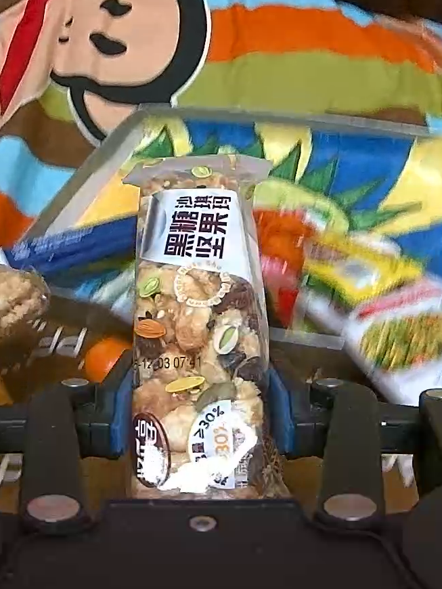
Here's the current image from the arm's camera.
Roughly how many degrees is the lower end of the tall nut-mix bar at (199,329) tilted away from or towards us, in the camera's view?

towards by 31 degrees

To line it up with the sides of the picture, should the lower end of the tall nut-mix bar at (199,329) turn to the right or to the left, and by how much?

turn it left by 2 degrees

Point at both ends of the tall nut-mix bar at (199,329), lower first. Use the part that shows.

(206,501) and (193,156)

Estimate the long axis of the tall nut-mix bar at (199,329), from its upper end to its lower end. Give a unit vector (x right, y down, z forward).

[0.06, 0.85, -0.52]

